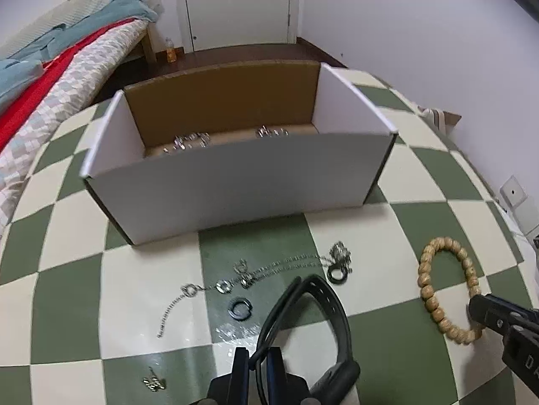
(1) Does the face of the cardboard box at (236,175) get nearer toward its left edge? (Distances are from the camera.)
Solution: yes
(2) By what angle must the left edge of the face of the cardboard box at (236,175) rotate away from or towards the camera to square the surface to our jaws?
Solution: turn it away from the camera by 12 degrees
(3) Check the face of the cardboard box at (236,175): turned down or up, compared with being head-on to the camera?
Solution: down
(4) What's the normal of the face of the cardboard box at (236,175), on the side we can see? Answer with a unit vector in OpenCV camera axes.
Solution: (0.22, 0.75, -0.63)
